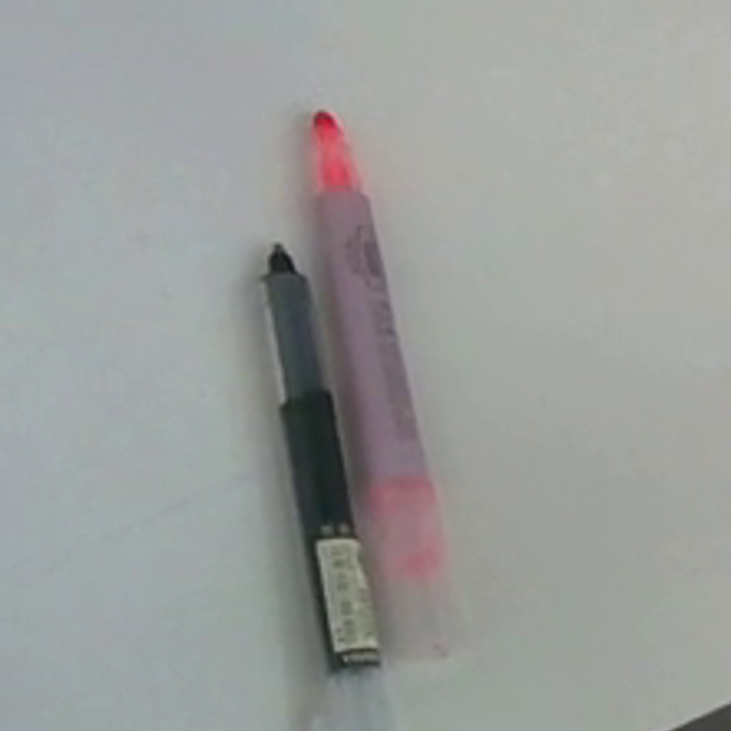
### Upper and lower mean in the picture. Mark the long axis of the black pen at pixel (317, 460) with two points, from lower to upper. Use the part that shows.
(357, 669) and (277, 246)

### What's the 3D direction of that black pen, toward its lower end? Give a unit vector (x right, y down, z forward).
[0.13, 0.87, -0.47]

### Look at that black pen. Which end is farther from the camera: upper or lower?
upper

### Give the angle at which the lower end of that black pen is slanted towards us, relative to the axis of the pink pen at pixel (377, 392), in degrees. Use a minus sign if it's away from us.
3

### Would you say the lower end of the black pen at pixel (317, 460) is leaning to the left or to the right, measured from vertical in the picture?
right

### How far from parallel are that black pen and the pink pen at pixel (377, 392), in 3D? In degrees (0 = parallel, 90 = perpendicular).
3 degrees

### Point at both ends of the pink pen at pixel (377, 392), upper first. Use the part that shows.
(324, 114) and (428, 659)

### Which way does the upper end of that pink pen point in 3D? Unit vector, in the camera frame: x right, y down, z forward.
[-0.13, -0.90, 0.43]

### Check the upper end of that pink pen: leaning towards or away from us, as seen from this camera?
away

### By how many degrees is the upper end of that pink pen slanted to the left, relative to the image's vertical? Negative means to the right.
11

